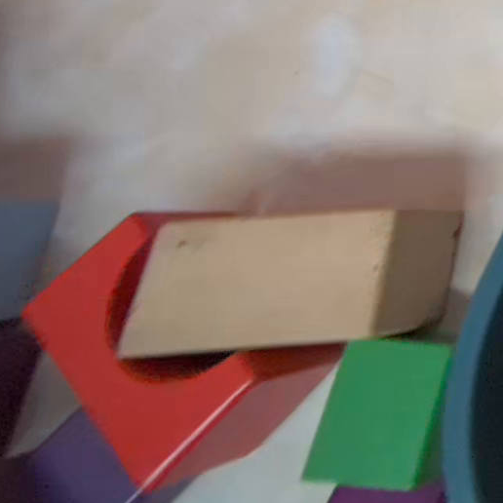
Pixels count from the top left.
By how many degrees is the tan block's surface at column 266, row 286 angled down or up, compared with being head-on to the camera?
0 degrees
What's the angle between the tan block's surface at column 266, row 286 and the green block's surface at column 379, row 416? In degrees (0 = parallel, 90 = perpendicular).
1 degree
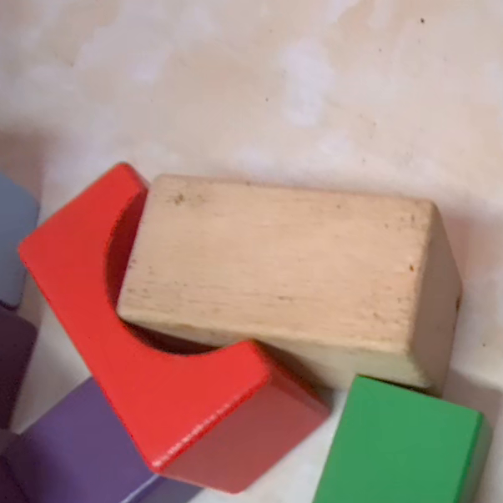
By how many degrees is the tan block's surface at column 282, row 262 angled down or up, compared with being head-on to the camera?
30 degrees up
